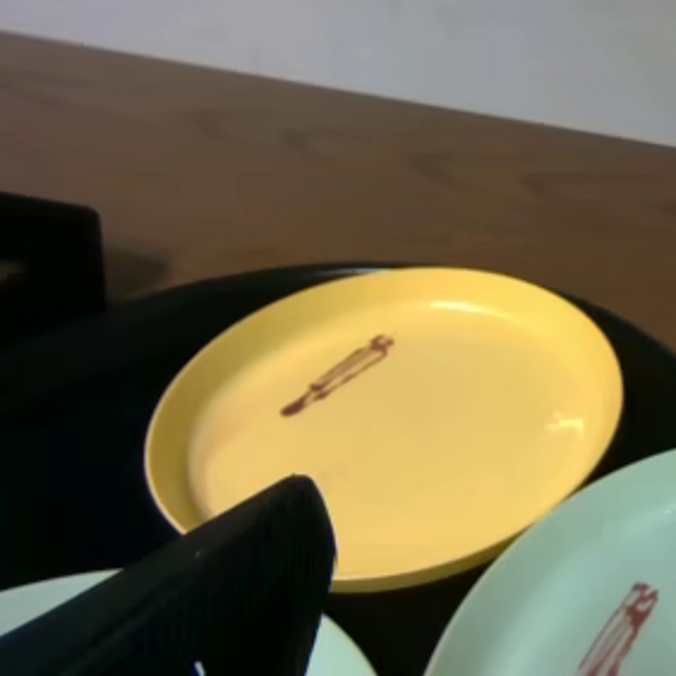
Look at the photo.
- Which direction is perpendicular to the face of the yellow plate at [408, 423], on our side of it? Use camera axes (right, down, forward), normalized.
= (-0.13, -0.78, -0.61)
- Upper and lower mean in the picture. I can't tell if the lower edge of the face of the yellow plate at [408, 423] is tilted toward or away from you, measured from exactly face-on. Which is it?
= Toward
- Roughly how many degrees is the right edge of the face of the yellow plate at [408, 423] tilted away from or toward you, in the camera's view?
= Toward by 8°
